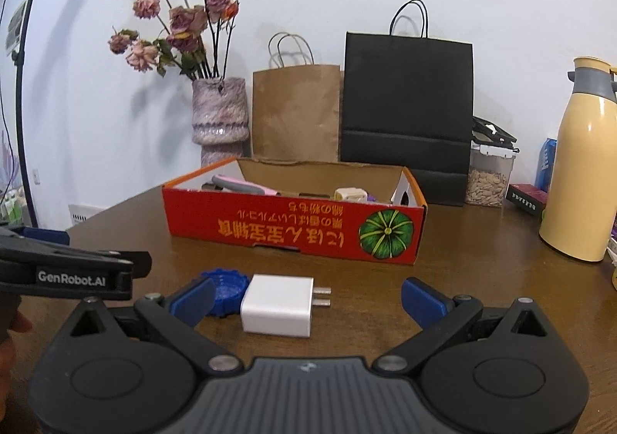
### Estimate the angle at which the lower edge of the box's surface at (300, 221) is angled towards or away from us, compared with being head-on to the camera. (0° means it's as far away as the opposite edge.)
25 degrees away

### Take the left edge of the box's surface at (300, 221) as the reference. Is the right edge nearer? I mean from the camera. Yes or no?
yes

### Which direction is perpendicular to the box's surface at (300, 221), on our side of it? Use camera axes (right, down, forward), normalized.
x=-0.22, y=0.40, z=-0.89

